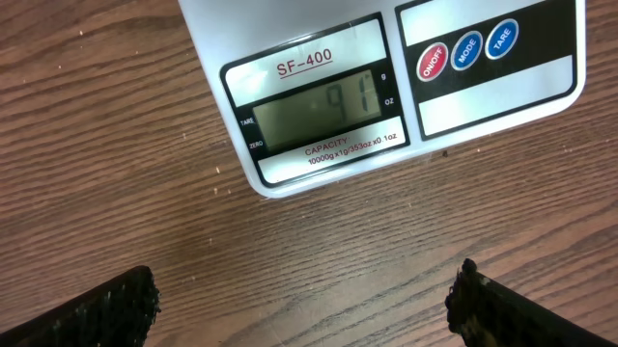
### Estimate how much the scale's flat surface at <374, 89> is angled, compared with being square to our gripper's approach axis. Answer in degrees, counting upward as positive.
7

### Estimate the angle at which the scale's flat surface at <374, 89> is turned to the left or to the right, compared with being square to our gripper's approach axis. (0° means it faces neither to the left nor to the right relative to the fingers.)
Right by 2 degrees.

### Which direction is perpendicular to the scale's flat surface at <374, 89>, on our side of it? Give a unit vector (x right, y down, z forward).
(0.03, 0.32, -0.95)

